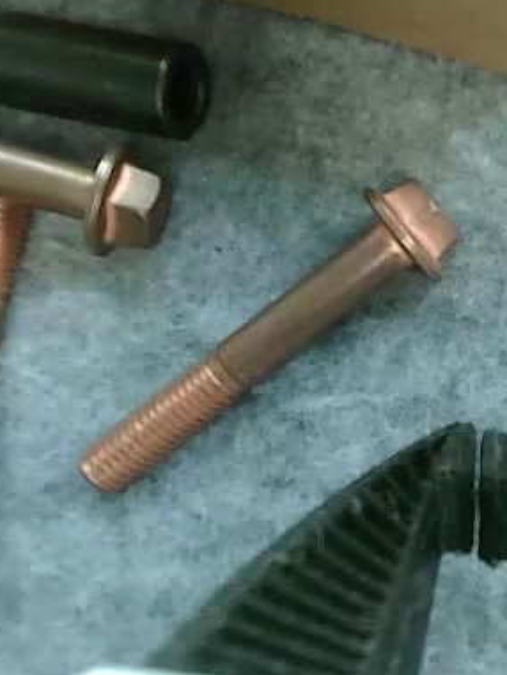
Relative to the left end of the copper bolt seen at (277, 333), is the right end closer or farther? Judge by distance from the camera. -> closer
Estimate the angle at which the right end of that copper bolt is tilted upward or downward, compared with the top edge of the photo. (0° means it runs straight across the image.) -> up by 38 deg
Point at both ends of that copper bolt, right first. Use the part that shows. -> (438, 205) and (90, 482)
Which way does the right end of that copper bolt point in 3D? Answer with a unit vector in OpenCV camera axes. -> x=0.74, y=-0.63, z=-0.23
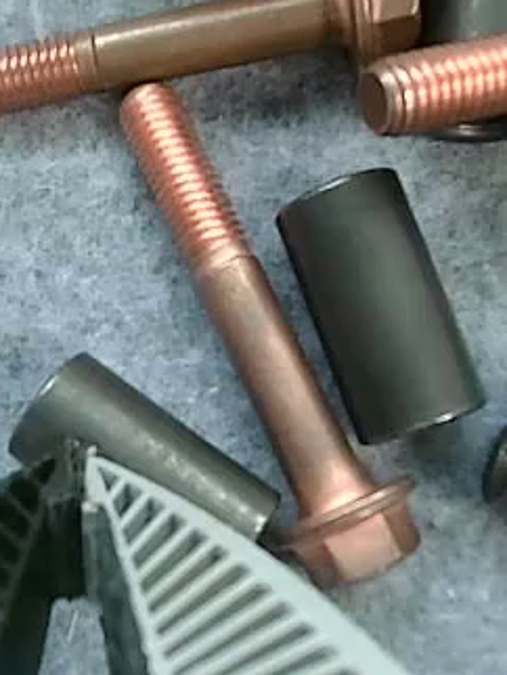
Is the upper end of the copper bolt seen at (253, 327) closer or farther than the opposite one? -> farther
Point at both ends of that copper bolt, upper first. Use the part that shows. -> (135, 88) and (376, 575)
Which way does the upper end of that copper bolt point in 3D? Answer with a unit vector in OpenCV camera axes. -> x=-0.43, y=-0.88, z=0.19
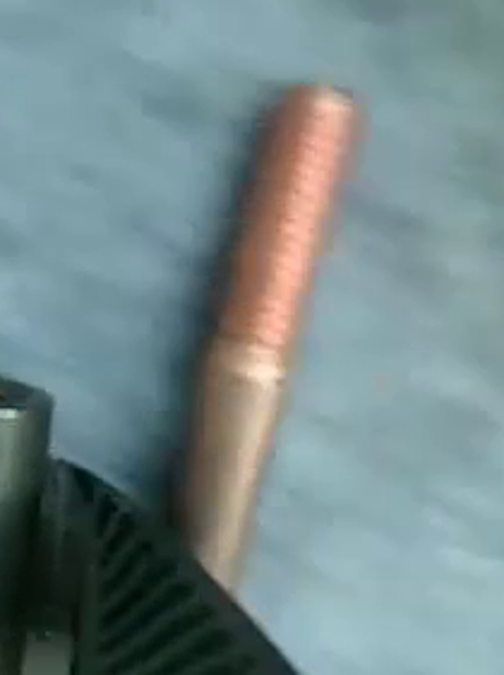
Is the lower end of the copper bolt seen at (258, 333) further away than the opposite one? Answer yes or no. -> yes
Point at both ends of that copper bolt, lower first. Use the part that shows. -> (198, 579) and (320, 85)
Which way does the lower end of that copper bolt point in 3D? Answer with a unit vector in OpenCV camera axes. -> x=-0.23, y=0.96, z=0.15
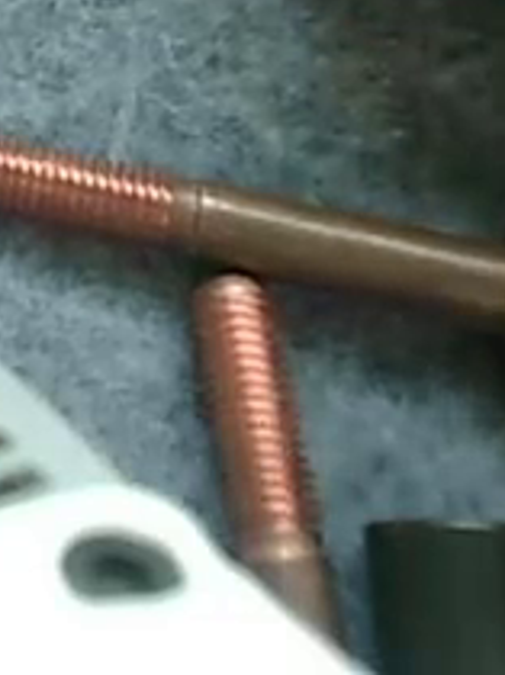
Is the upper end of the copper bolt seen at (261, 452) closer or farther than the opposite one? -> farther
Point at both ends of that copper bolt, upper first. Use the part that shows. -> (220, 275) and (304, 643)
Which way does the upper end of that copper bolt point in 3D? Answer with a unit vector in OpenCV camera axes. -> x=-0.17, y=-0.96, z=0.23
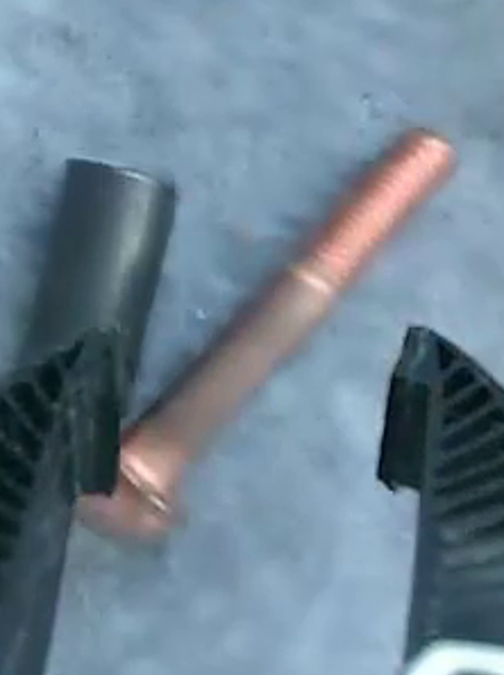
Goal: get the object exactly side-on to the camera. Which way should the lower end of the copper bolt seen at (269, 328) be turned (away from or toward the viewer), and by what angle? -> turn it away from the viewer by 5 deg
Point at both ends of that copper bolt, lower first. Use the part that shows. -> (90, 529) and (441, 135)
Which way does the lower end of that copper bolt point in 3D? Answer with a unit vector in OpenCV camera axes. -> x=-0.67, y=0.74, z=-0.06
